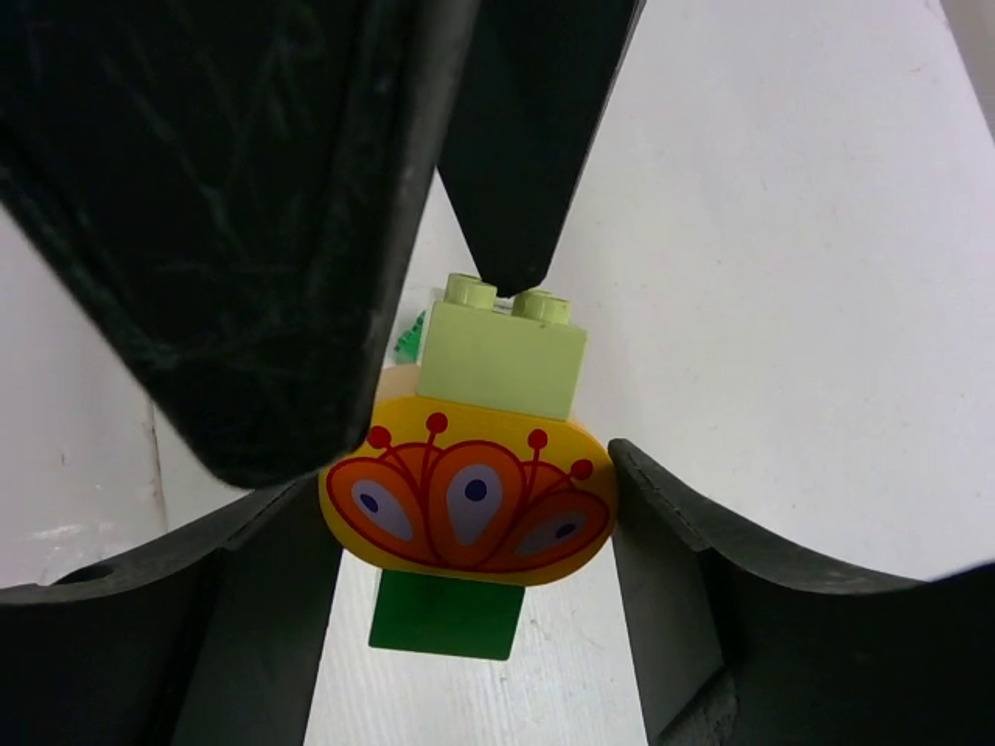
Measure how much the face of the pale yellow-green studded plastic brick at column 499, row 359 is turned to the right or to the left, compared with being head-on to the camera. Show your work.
Normal (right, down, forward): (0.13, 0.19, -0.97)
Result: right by 8 degrees

